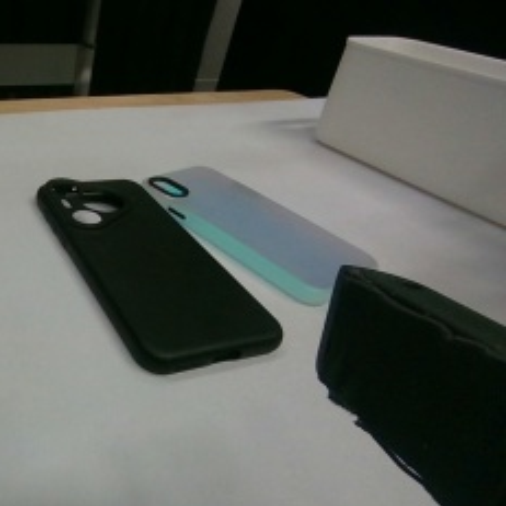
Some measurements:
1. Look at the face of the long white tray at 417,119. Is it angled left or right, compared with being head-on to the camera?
Left.
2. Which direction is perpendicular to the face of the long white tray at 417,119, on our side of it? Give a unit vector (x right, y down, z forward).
x=-0.68, y=0.22, z=-0.70
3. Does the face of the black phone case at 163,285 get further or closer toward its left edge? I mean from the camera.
Closer.
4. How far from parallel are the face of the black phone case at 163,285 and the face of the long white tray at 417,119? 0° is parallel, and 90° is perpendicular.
87 degrees.
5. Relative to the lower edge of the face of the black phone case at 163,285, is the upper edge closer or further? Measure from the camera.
Further.
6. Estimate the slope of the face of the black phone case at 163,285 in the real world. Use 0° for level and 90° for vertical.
1 degree.
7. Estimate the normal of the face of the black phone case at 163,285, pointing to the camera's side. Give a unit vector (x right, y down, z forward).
x=0.33, y=-0.81, z=-0.49
